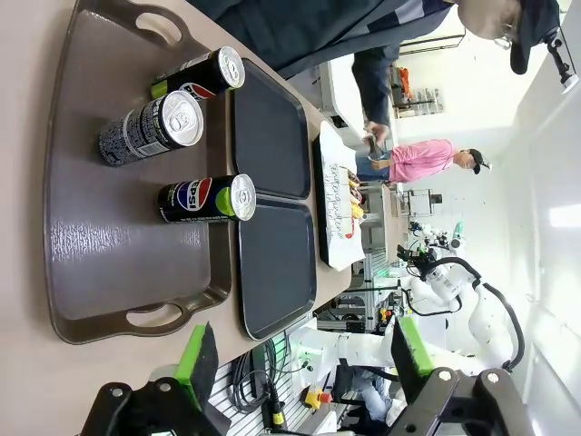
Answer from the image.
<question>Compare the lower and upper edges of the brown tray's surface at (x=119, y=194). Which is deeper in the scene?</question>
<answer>the upper edge</answer>
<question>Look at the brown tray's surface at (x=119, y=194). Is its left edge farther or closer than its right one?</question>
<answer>closer</answer>
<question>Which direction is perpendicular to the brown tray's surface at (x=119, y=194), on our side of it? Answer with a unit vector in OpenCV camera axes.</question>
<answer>x=0.90, y=-0.08, z=-0.43</answer>
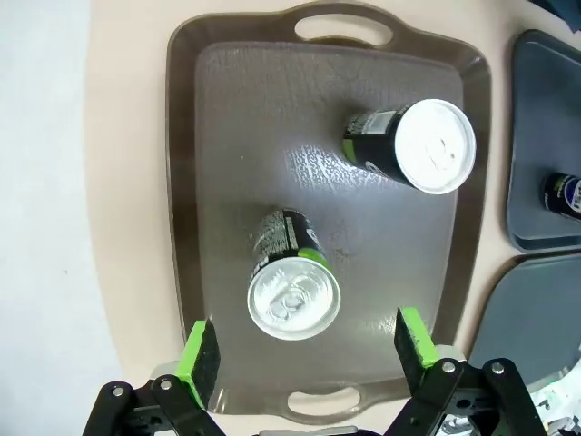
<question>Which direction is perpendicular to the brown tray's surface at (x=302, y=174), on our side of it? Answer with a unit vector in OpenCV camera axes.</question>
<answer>x=0.10, y=0.26, z=-0.96</answer>
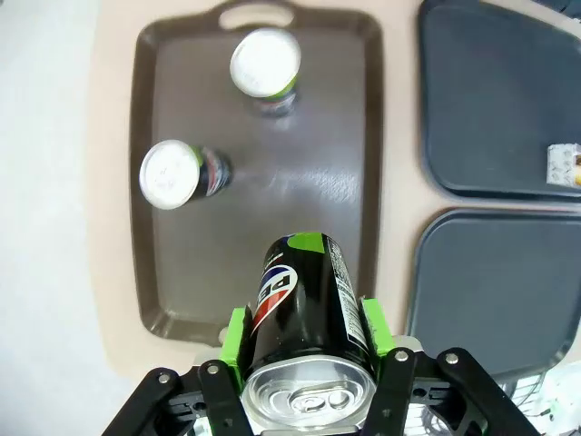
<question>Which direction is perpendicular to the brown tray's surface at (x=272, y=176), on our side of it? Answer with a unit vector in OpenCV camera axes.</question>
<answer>x=-0.03, y=0.16, z=-0.99</answer>
